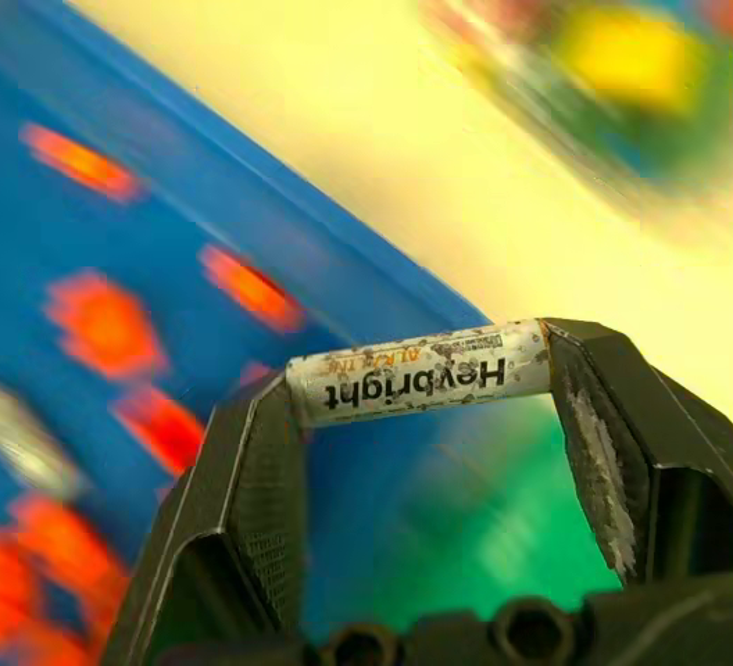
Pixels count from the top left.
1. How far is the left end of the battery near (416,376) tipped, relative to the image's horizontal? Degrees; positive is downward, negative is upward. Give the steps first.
Ends: left (289,400); right (548,352)
Result: 11
